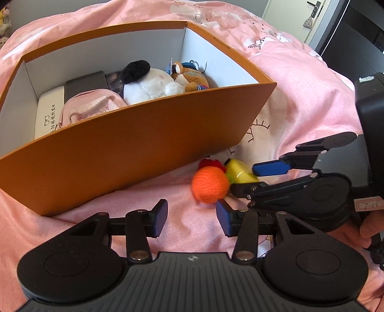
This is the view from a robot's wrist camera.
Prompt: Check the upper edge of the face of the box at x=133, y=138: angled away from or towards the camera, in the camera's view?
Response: Towards the camera

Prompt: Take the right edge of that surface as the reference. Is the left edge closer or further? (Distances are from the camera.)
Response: Closer

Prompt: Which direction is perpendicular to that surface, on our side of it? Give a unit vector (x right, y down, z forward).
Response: x=0.50, y=0.77, z=-0.40

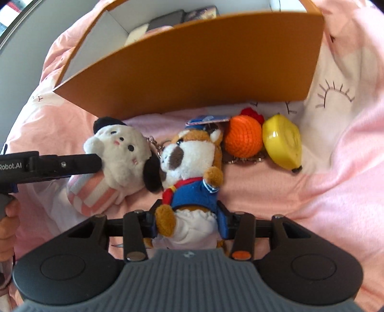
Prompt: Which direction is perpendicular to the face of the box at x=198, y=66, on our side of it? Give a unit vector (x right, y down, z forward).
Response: x=-0.07, y=0.97, z=-0.25

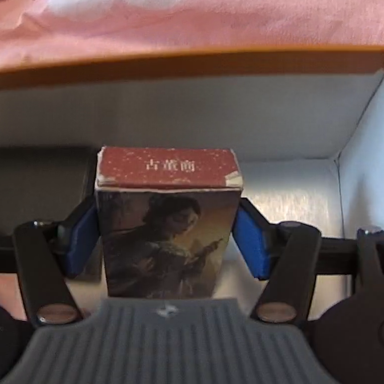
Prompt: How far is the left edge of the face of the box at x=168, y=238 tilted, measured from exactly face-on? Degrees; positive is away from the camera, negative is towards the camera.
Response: -3

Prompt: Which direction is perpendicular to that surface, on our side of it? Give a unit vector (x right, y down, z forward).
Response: x=0.09, y=0.65, z=-0.75

